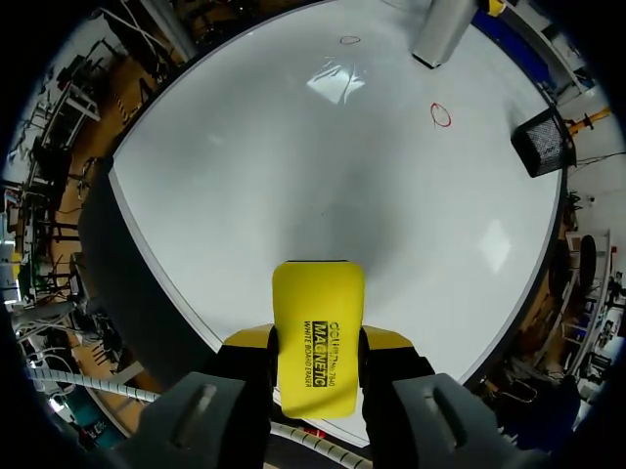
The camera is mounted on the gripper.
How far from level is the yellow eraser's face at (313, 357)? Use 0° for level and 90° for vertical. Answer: 2 degrees
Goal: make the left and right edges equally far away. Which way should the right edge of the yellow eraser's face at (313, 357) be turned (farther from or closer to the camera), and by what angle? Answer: turn it 3 degrees farther from the camera
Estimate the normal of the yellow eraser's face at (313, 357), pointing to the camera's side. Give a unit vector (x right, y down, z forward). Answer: x=-0.05, y=-0.02, z=-1.00
